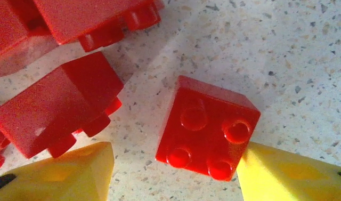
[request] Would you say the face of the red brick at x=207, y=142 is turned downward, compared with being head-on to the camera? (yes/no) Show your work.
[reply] Normal (right, down, forward): [-0.03, 0.32, -0.95]
Result: Yes
